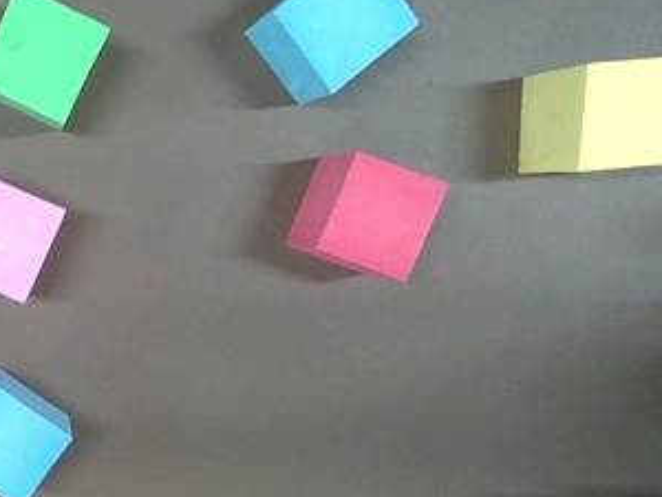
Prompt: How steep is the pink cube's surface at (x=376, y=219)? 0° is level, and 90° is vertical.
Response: 1 degree

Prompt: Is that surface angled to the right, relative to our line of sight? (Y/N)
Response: Y

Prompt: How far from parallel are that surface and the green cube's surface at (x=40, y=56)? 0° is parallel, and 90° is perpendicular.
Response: 1 degree

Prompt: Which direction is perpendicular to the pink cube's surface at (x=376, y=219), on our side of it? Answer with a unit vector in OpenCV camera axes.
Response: [0.35, 0.07, -0.93]

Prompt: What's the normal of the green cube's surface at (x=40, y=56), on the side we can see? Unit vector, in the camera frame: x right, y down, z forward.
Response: [0.34, 0.07, -0.94]

